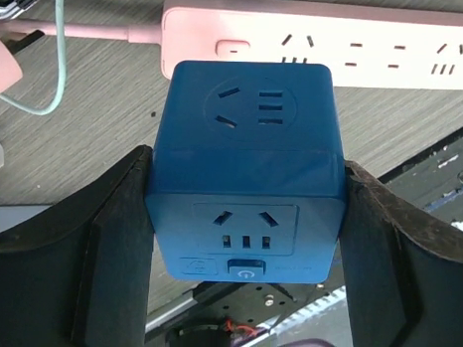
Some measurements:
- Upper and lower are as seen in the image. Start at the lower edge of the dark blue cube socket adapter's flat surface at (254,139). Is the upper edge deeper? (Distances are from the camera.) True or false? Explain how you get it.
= Normal (right, down, forward): [-0.05, -0.57, -0.82]
Result: True
